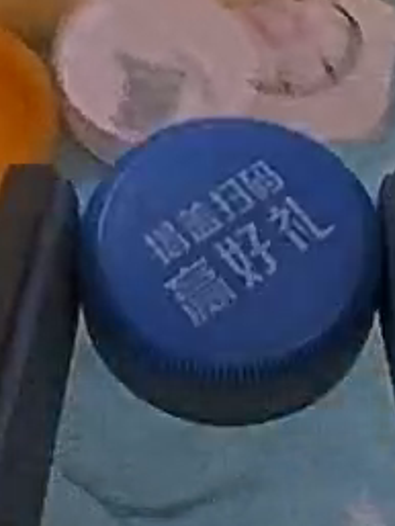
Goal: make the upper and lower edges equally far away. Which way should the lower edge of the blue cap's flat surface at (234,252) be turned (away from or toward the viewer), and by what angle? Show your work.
Normal (right, down, forward): [-0.07, -0.38, -0.92]
Result: turn it 23° away from the viewer
